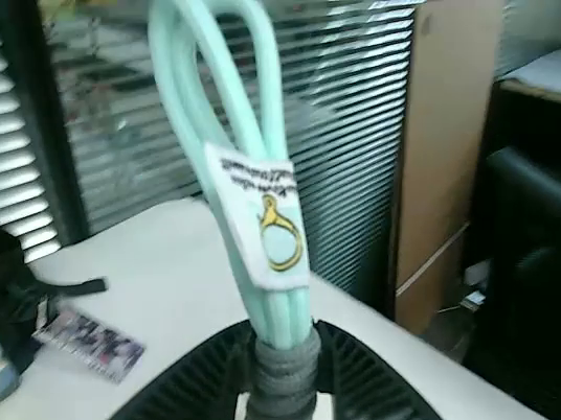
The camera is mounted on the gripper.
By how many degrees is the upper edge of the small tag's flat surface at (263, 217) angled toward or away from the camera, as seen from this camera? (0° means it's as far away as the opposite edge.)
away by 6 deg
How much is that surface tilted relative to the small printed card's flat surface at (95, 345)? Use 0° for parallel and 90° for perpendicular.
37 deg
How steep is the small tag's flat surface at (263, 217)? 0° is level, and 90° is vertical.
54 deg
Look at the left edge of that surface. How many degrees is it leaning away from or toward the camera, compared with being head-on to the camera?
toward by 24 deg
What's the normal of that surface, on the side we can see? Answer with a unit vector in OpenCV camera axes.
(0.44, -0.10, -0.89)
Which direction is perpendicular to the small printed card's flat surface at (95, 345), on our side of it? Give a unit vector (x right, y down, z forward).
(0.37, -0.68, -0.64)
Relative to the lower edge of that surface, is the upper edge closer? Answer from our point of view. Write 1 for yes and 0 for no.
0
